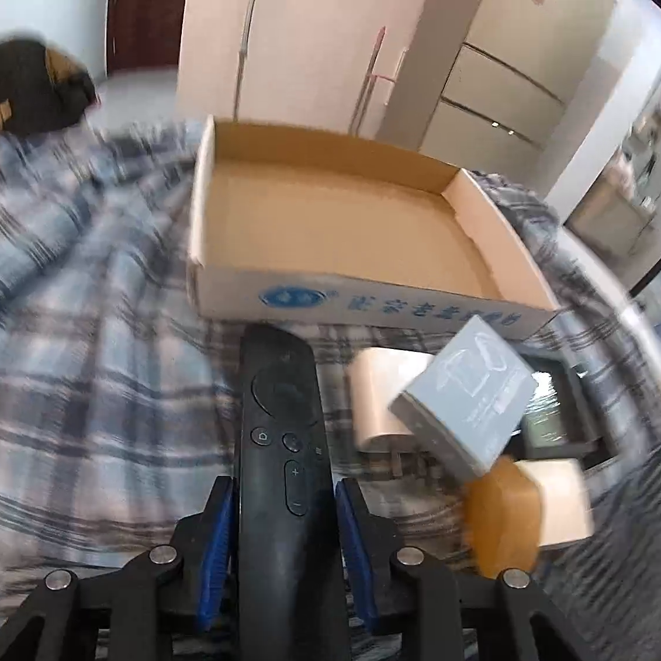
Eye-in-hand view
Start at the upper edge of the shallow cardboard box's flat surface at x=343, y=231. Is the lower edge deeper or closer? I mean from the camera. Closer
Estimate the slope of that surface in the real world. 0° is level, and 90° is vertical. 2°
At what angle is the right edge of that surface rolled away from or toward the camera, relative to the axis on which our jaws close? 11° away from the camera
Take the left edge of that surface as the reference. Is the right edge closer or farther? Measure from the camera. Farther
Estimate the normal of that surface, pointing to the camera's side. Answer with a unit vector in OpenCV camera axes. [0.30, -0.56, -0.77]
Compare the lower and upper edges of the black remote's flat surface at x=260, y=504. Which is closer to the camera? The lower edge
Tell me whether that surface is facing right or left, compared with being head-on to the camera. Right
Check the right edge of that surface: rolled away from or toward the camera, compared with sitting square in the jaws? Away from the camera
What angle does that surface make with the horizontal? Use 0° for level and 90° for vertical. 13°
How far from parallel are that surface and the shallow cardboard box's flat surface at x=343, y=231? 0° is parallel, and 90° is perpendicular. 14°
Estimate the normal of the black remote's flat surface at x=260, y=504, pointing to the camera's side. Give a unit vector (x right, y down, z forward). [0.29, -0.74, -0.60]
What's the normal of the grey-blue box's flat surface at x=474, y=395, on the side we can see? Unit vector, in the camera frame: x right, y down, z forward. [0.20, -0.58, -0.79]
